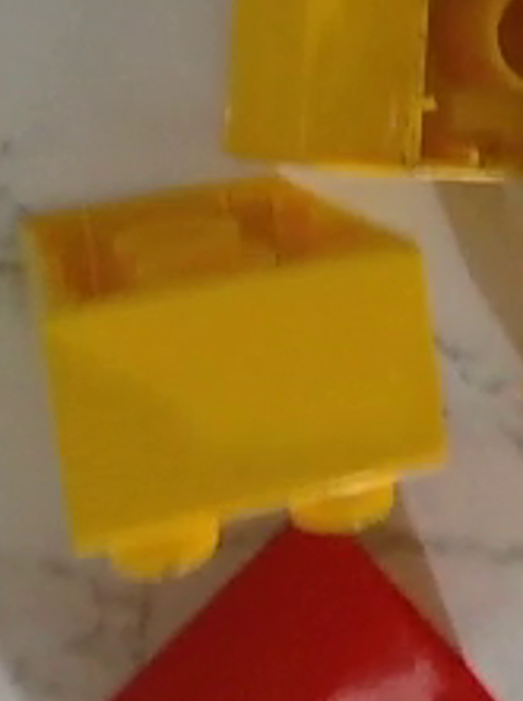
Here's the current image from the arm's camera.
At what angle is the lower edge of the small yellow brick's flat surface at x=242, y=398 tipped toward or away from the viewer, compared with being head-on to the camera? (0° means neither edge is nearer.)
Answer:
away by 15 deg
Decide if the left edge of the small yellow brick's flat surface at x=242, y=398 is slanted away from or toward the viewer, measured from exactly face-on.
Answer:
toward
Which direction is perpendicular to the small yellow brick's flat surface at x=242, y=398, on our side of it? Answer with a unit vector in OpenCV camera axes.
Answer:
x=0.22, y=0.23, z=-0.95
